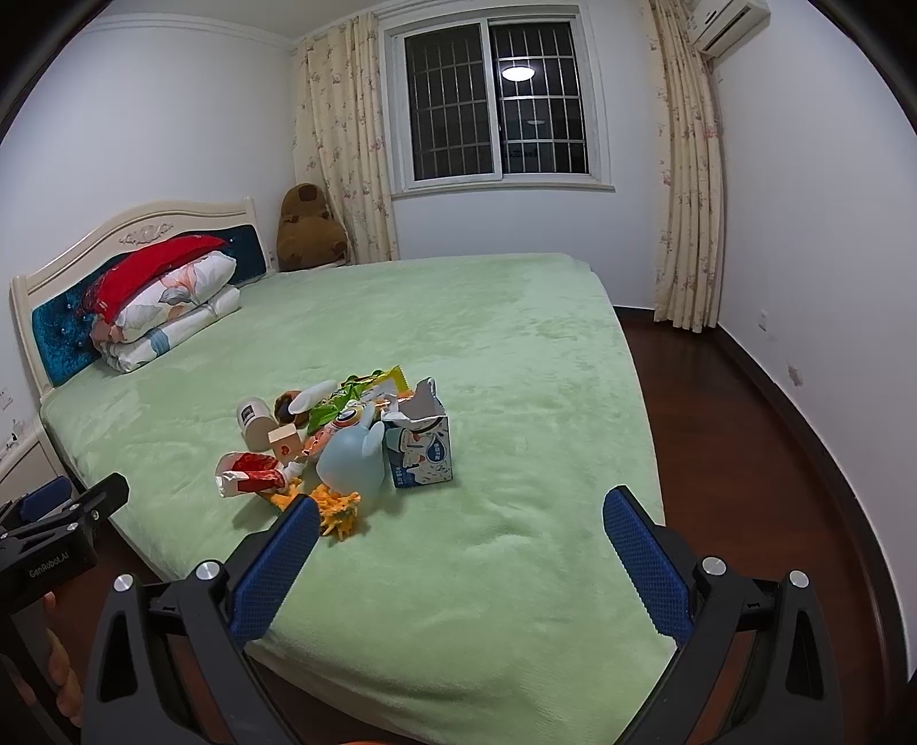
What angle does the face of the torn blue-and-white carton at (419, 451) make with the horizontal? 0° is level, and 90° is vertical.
85 deg
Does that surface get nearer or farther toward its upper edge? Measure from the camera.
nearer
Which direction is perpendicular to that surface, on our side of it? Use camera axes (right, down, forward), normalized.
x=0.18, y=0.34, z=-0.93
